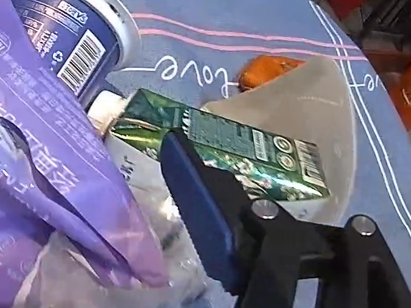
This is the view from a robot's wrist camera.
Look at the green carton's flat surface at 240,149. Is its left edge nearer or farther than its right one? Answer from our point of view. nearer
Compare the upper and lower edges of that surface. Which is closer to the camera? lower
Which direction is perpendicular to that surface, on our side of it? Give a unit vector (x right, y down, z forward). (0.33, -0.64, -0.70)
